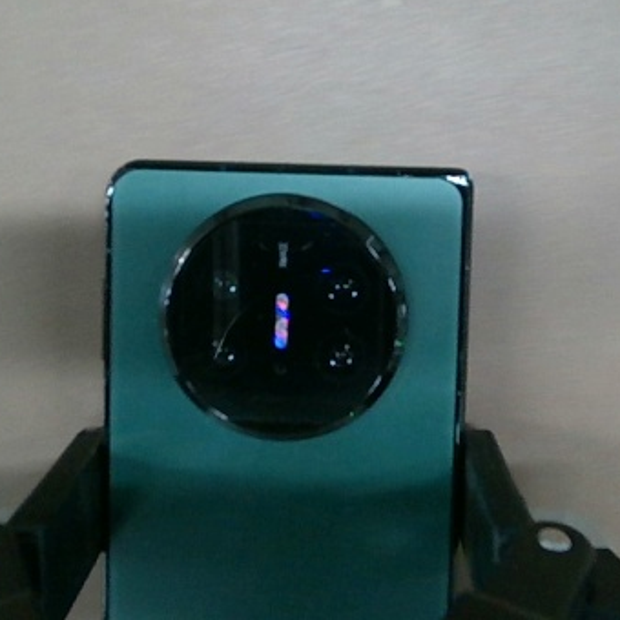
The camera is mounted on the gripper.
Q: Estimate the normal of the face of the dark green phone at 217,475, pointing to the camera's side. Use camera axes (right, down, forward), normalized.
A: (-0.02, 0.25, -0.97)
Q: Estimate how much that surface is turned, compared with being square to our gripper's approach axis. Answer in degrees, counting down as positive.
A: 0
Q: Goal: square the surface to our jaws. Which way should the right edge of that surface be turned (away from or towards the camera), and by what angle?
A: Turn it towards the camera by 1 degree
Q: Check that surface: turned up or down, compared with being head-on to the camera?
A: Down
